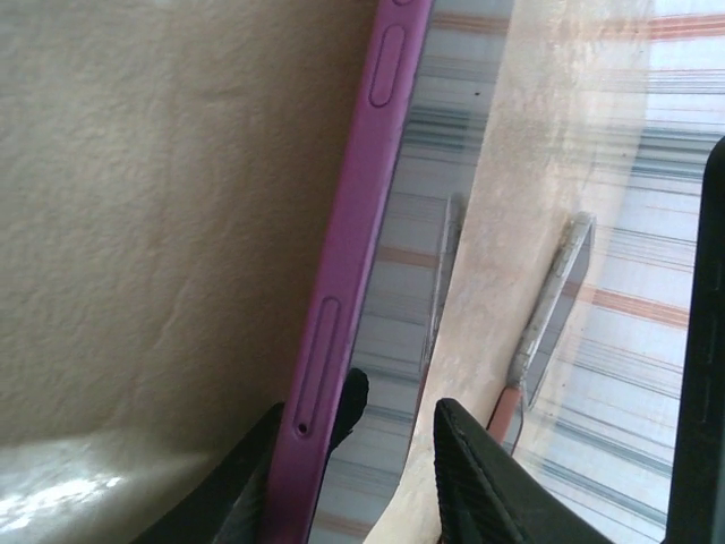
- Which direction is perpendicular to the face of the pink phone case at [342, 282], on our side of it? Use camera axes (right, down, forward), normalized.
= [-0.20, -0.03, -0.98]
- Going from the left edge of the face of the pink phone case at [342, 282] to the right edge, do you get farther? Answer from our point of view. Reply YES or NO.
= NO
